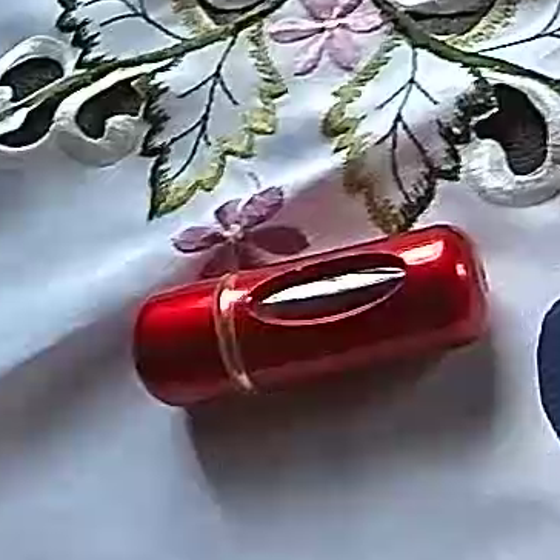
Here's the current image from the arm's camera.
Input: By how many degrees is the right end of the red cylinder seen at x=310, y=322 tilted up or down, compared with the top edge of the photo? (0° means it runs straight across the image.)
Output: Up by 16°
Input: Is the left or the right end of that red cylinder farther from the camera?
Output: Left
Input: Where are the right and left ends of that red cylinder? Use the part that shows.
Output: x=481, y=270 and x=137, y=366
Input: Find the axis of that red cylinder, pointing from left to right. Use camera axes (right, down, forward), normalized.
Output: [0.93, -0.27, -0.25]
